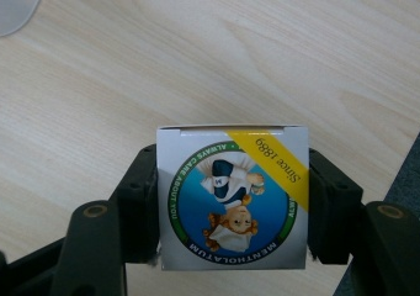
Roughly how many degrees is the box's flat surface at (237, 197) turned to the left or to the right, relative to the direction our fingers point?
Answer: 1 degree left
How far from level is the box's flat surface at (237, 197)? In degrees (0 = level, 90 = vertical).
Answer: 2 degrees
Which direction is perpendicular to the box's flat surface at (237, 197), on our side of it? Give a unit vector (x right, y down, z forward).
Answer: x=0.02, y=0.04, z=-1.00
